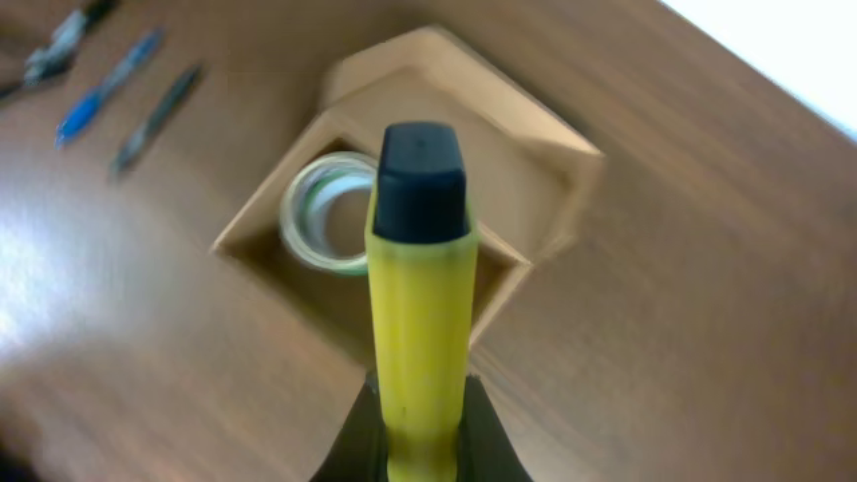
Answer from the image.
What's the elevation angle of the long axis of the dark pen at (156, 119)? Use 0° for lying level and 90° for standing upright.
0 degrees
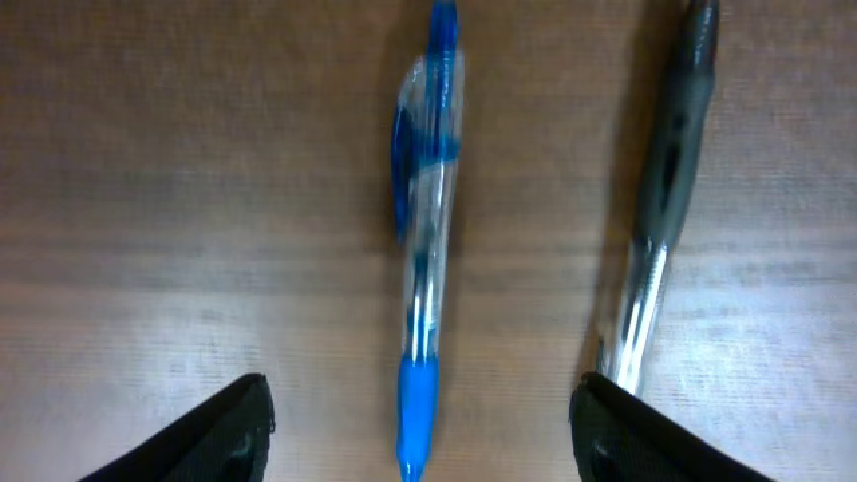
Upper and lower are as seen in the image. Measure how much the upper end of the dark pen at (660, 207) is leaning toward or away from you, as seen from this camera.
toward by 23 degrees
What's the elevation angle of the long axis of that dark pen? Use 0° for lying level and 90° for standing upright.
4 degrees
